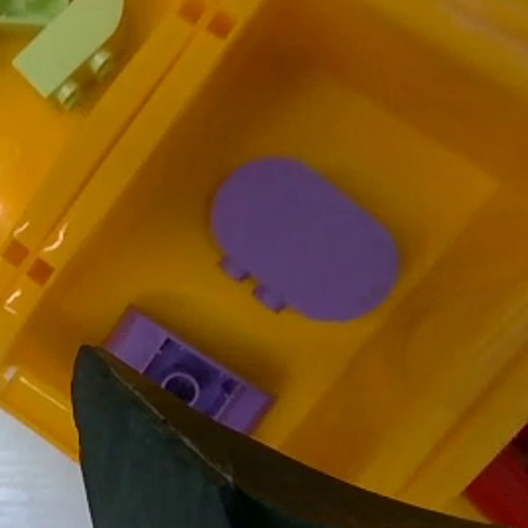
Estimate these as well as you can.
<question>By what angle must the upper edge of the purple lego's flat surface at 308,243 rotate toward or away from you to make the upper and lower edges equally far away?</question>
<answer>Turn it toward me by 2°</answer>
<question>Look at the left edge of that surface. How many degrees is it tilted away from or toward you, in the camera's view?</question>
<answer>Toward by 10°</answer>
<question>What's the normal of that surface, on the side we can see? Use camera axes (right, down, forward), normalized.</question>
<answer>[0.13, 0.00, -0.99]</answer>
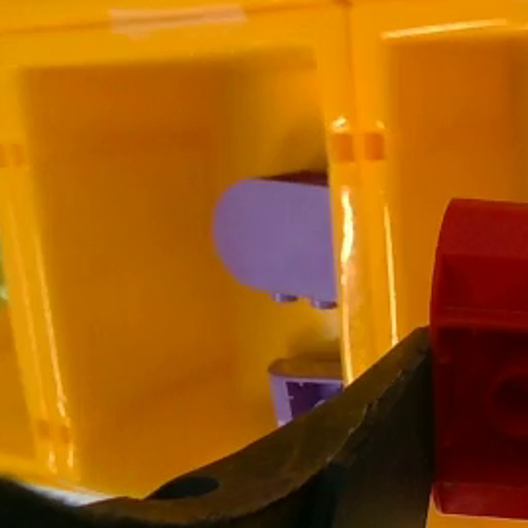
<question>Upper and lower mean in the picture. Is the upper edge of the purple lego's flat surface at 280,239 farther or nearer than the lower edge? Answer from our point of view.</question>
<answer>Nearer</answer>
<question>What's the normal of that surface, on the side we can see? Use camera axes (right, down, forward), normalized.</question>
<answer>[-0.62, 0.19, -0.76]</answer>
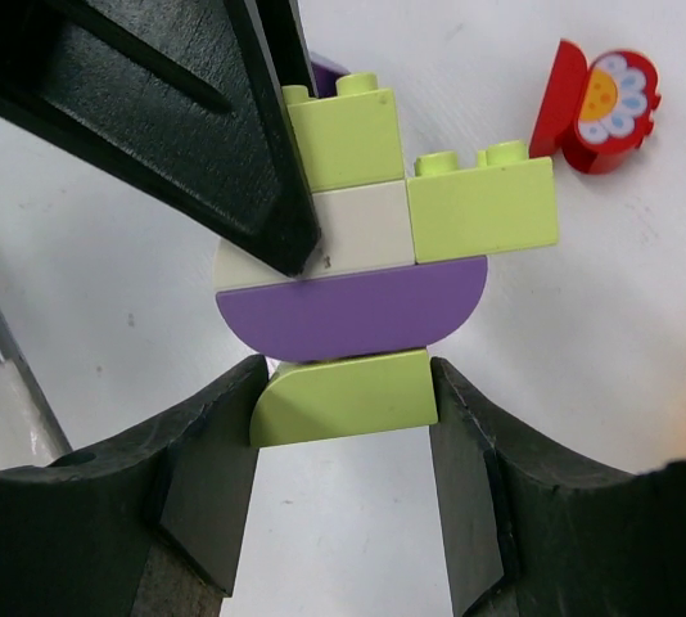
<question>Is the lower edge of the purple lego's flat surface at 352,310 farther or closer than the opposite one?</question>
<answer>Farther</answer>
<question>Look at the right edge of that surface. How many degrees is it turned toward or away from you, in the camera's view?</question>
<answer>Toward by 3°</answer>
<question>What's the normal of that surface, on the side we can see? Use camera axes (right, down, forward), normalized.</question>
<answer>[-0.07, 0.29, -0.96]</answer>
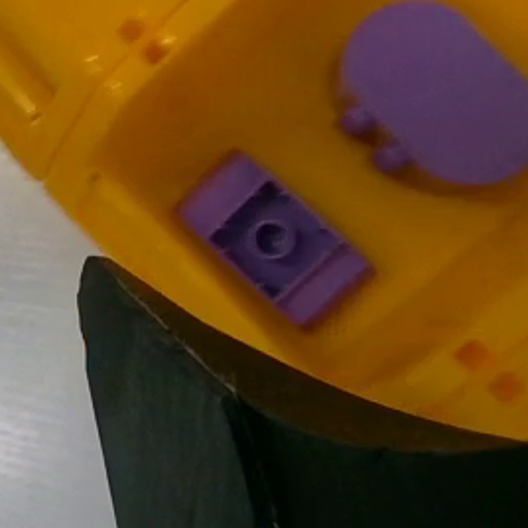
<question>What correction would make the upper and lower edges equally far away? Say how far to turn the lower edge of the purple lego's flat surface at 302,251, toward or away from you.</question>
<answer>Turn it away from me by 3°</answer>
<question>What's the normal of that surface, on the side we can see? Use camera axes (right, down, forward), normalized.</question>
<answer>[0.01, -0.03, -1.00]</answer>
